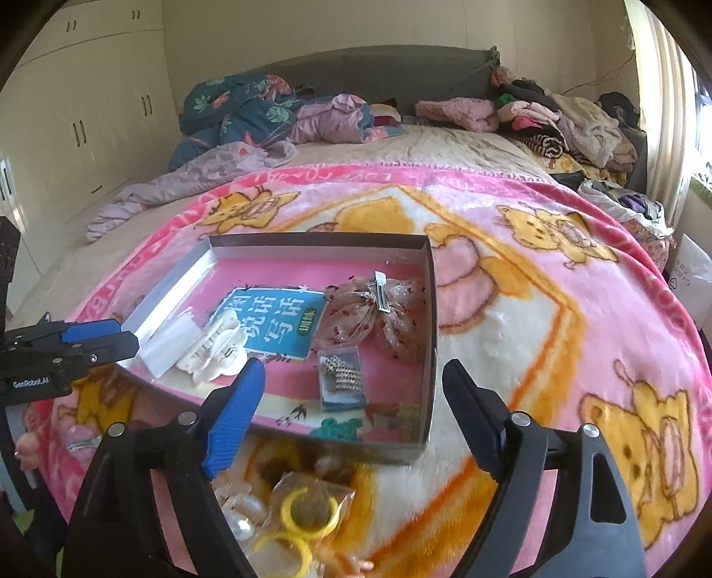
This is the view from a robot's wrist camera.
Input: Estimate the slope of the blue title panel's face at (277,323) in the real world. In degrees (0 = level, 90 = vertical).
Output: 3 degrees.
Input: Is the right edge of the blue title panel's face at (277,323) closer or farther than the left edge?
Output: Closer.
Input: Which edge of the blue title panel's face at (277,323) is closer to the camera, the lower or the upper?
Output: Lower.
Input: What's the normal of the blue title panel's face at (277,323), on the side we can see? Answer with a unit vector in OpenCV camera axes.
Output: (-0.10, -0.73, -0.68)
